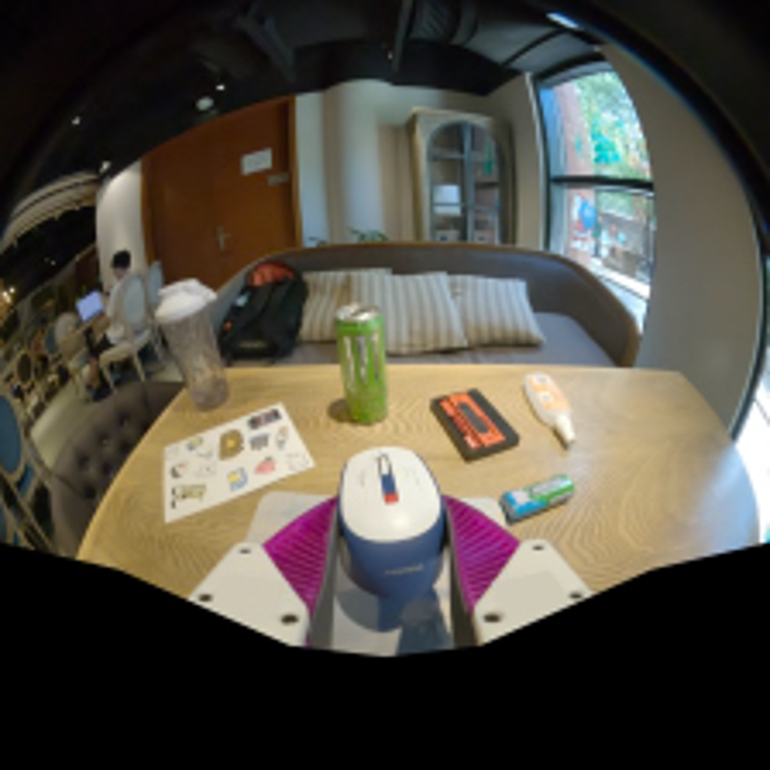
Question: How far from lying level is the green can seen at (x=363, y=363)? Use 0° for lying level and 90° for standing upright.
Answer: 89°

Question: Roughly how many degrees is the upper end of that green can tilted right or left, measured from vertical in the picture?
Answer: left by 5°

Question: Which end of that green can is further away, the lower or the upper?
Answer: the lower end

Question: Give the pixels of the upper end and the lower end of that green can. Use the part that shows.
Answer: (x=358, y=304) and (x=369, y=422)

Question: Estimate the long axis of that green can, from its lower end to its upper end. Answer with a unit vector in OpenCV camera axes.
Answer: [-0.05, -0.85, -0.53]

